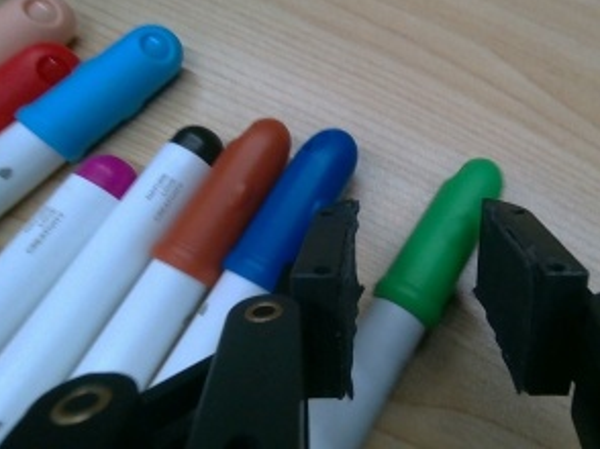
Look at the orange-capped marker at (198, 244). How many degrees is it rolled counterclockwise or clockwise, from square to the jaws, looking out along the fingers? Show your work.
Ends: upper (278, 121); lower (104, 390)
Axis, lower to upper (right, down, forward): (0.48, -0.85, 0.22)
Fingers: (0.16, -0.35, 0.92)
Result: Clockwise by 31 degrees
